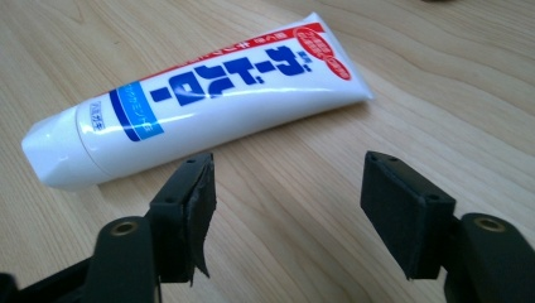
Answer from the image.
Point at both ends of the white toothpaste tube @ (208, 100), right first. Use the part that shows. (360, 44) and (32, 167)
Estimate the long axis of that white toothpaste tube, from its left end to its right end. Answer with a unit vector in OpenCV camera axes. x=0.93, y=-0.37, z=0.07
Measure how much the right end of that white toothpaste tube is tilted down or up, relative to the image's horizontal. 21° up
